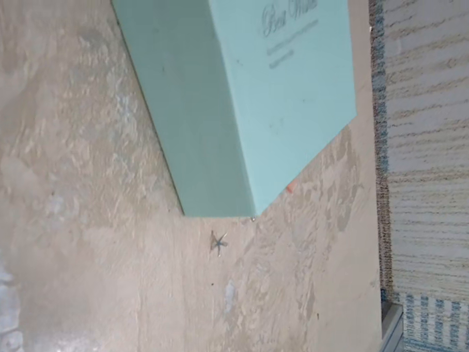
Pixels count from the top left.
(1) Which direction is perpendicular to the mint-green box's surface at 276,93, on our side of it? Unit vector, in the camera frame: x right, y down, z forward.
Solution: x=0.82, y=-0.05, z=-0.57
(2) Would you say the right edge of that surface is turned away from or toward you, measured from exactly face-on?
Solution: away
